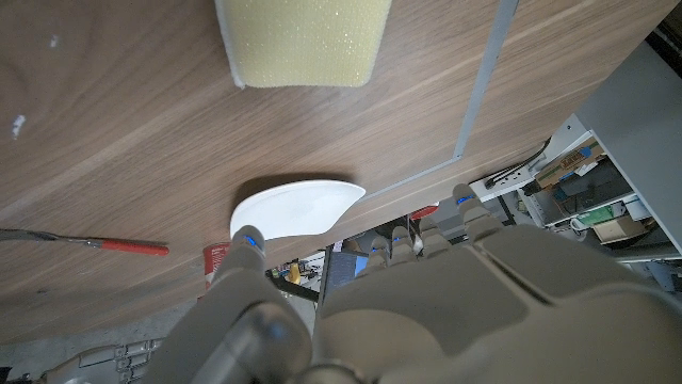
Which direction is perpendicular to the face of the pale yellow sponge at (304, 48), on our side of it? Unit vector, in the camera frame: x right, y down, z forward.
[0.21, 0.83, -0.51]
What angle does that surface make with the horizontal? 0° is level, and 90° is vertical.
9 deg
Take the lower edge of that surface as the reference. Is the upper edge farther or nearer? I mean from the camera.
Nearer
